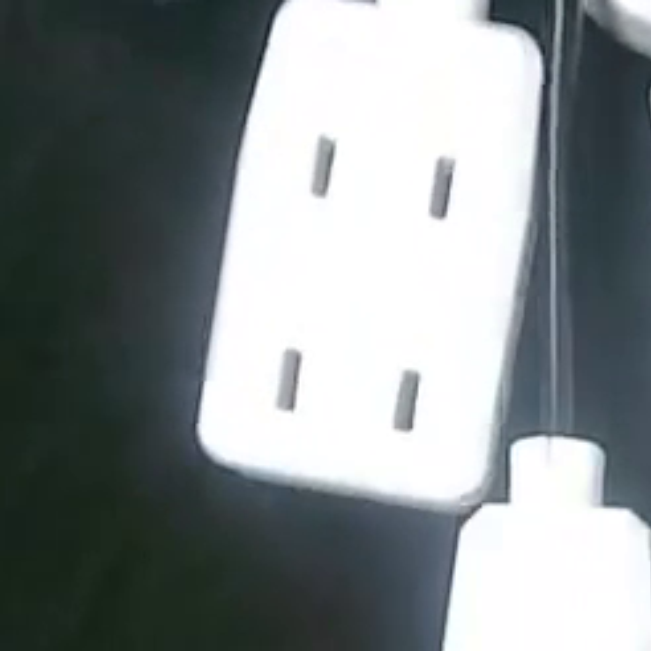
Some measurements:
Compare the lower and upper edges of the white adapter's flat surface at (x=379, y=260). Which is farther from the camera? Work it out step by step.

Normal (right, down, forward): [-0.15, -0.22, -0.96]
Result: the upper edge

